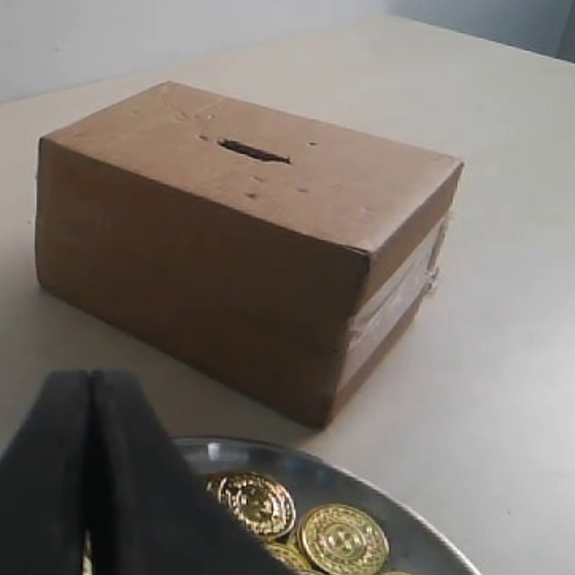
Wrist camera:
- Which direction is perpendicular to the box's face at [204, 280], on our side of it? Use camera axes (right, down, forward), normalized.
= (-0.45, 0.45, -0.77)
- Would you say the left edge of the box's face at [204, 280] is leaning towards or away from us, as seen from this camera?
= away
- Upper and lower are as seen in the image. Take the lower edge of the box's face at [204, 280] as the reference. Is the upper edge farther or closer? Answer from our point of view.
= closer
